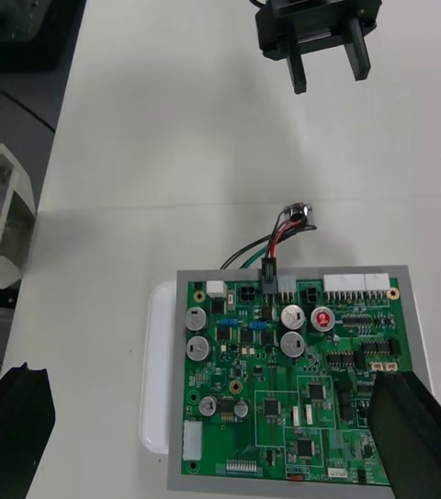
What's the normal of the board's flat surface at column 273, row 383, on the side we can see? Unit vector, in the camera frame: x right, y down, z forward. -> x=-0.13, y=-0.25, z=-0.96
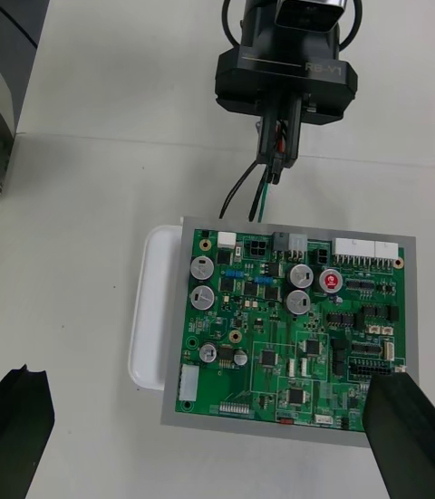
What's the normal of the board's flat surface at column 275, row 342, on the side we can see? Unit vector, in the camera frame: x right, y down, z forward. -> x=-0.01, y=-0.09, z=-1.00
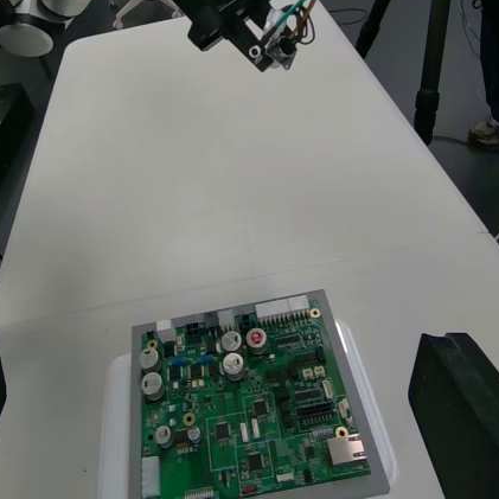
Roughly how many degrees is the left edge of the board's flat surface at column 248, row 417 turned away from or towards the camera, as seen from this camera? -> 7° away
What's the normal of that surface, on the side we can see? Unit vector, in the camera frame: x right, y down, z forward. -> x=-0.11, y=-0.56, z=-0.82
